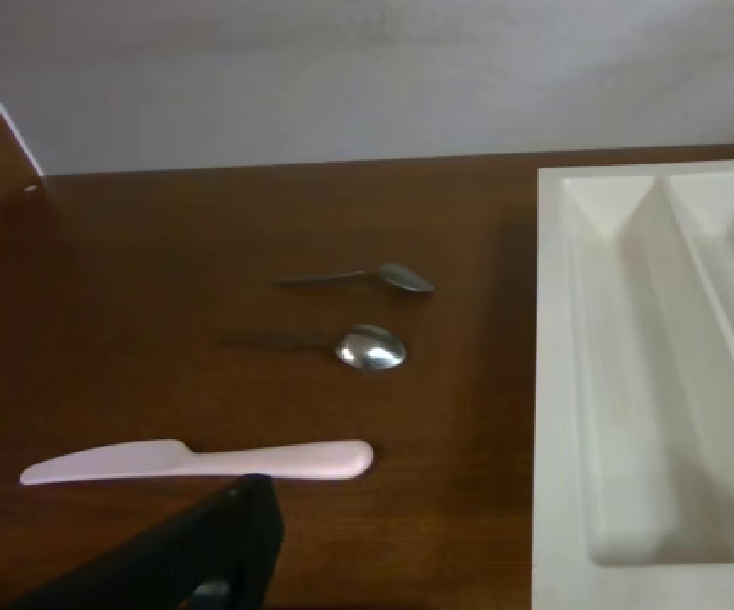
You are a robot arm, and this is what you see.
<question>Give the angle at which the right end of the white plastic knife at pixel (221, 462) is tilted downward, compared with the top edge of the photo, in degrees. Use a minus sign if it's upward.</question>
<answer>0</answer>
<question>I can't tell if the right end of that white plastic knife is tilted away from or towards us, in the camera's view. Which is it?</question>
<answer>Towards us.</answer>
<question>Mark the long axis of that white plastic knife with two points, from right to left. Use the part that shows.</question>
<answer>(371, 462) and (25, 463)</answer>
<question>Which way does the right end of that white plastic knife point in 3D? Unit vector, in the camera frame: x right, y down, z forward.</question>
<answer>x=0.93, y=-0.02, z=-0.36</answer>
